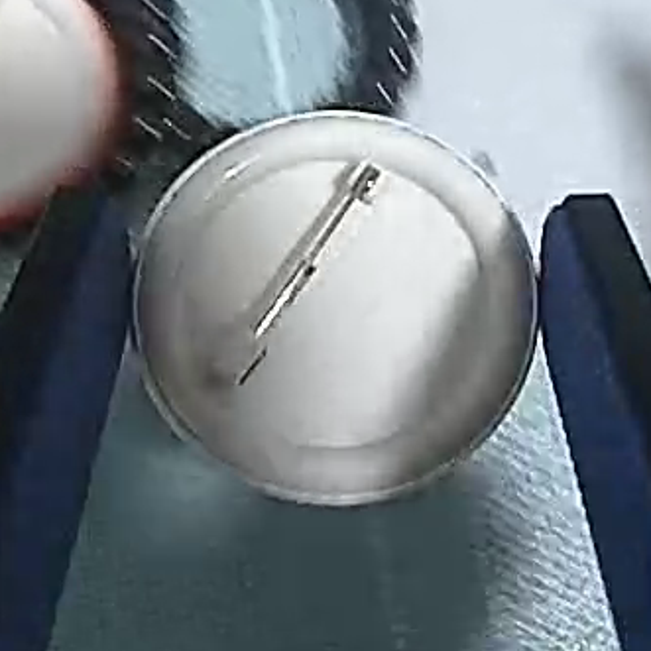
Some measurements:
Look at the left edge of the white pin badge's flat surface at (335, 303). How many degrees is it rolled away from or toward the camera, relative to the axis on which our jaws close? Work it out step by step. Normal (right, down, forward): [0.02, -0.21, -0.98]
Line between the fingertips: [1.00, 0.00, 0.01]
Result: 0°
